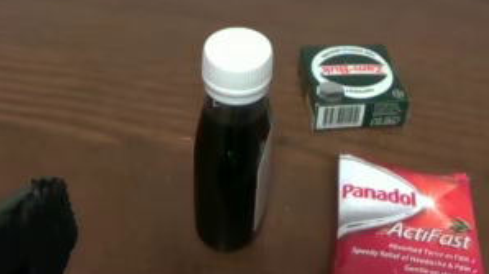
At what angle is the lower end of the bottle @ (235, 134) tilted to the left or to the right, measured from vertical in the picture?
left by 3°
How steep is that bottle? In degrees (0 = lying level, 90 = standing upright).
83°
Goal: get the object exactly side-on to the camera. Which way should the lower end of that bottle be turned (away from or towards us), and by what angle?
turn it towards us by 40°
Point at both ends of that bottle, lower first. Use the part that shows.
(228, 250) and (241, 28)
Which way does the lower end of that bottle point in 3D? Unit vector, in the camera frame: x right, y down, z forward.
x=-0.04, y=0.78, z=0.62
